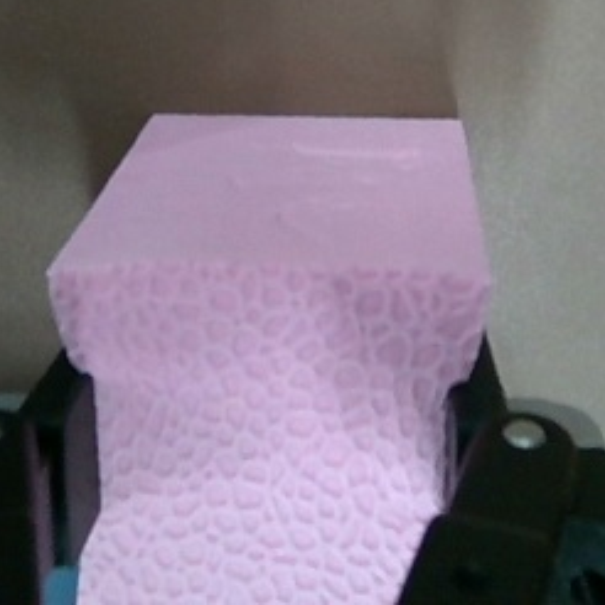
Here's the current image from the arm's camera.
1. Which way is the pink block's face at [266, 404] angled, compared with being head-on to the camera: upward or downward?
downward
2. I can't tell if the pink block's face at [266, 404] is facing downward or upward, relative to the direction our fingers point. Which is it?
downward
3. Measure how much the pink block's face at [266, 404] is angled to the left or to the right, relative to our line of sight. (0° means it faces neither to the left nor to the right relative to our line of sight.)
7° to the left
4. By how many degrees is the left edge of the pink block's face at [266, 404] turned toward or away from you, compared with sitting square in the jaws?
2° away from me
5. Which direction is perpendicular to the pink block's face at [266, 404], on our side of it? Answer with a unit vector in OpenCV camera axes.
x=-0.07, y=0.51, z=-0.86
